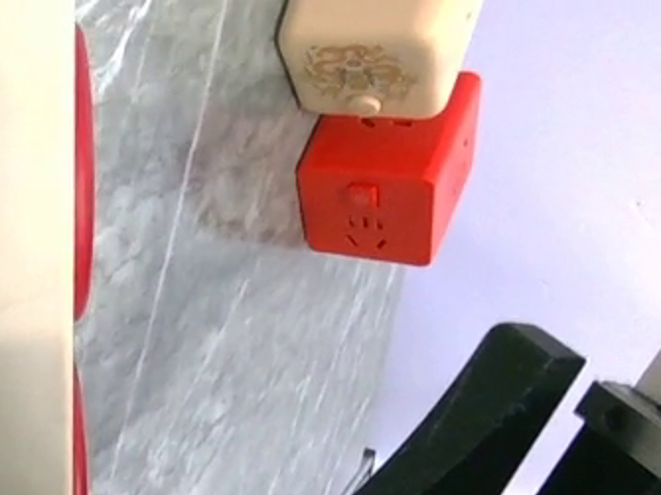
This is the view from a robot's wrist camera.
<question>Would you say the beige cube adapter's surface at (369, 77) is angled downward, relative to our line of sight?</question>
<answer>yes</answer>
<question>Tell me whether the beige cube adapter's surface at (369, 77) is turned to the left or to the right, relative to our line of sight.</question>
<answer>to the left</answer>
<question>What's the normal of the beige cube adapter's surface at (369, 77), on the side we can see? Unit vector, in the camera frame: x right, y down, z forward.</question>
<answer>x=-0.25, y=0.88, z=-0.41</answer>
